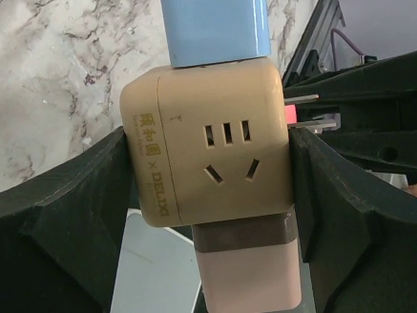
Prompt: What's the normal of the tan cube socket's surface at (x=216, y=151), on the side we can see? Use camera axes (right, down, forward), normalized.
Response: x=-0.05, y=0.35, z=-0.94

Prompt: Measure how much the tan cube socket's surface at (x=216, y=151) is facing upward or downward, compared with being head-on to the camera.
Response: 19 deg downward

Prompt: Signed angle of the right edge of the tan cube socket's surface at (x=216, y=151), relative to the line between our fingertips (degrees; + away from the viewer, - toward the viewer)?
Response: 1

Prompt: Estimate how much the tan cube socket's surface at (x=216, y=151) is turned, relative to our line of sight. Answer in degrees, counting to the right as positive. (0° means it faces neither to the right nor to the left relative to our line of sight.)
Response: -2

